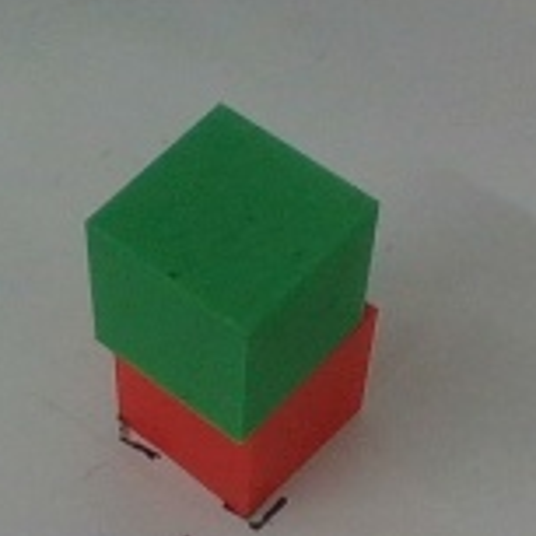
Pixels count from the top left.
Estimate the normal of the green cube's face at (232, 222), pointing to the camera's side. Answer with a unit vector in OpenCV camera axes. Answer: [0.00, -0.51, -0.86]
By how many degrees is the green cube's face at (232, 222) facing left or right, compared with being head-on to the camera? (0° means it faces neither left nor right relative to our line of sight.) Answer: 1° left.
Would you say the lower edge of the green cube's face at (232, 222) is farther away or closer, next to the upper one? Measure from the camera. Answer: Closer.
